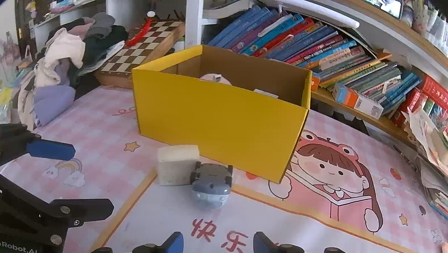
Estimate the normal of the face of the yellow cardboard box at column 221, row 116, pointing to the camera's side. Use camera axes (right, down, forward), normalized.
[-0.38, 0.48, -0.80]
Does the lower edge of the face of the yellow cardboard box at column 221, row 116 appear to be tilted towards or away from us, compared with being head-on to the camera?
away from us
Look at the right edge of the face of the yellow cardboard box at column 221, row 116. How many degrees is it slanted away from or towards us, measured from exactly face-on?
towards us by 25°
